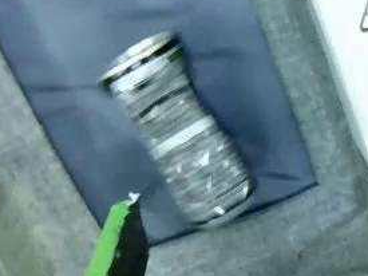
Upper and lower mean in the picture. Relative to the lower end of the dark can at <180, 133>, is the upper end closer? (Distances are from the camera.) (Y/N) Y
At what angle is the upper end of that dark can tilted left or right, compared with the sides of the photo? Left by 30°
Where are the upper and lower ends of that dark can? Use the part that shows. <130, 46> and <231, 220>
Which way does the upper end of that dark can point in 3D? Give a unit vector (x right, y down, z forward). [-0.46, -0.80, -0.39]
